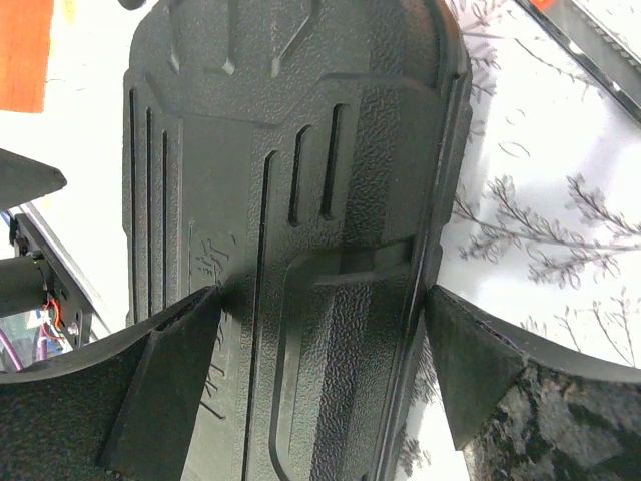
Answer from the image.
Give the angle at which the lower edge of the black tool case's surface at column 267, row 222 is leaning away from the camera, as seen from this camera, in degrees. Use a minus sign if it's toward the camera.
8

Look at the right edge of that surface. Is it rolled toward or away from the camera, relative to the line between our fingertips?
Toward

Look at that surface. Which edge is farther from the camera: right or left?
Left

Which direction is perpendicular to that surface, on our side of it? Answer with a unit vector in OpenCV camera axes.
(-0.63, 0.13, -0.77)

